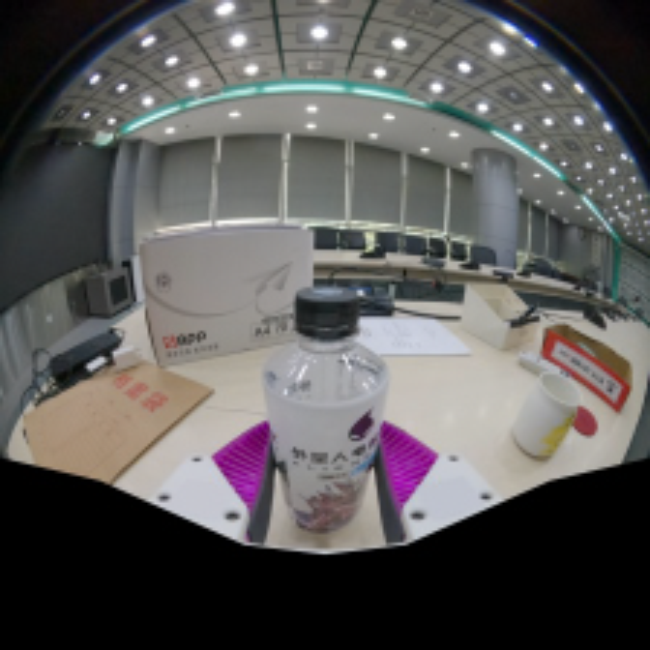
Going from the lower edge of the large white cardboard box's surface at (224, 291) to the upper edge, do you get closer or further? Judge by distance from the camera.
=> Closer
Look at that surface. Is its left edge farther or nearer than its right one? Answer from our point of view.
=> Nearer
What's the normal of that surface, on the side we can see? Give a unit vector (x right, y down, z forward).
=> x=0.51, y=0.35, z=-0.79
